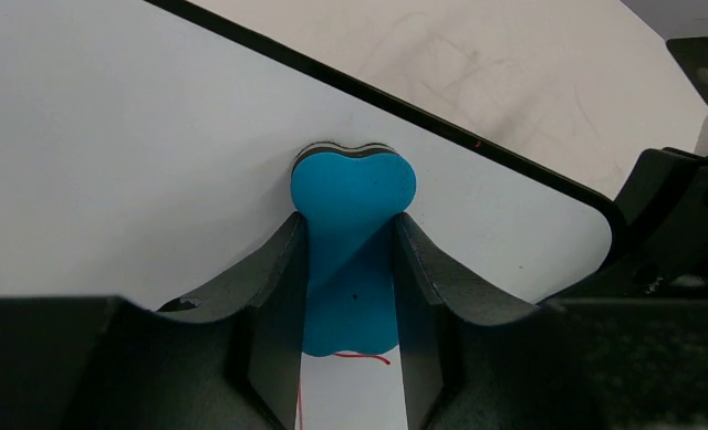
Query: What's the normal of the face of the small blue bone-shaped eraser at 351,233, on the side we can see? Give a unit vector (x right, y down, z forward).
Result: x=0.09, y=0.30, z=-0.95
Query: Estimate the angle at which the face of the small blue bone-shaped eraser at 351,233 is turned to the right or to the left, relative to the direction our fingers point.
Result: right by 8 degrees
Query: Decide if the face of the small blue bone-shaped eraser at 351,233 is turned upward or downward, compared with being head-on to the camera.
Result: down
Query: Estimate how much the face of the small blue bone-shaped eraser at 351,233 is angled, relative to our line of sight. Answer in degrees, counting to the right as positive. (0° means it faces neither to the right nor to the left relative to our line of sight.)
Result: 5
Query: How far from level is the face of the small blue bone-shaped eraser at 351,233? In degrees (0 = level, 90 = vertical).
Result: 33 degrees
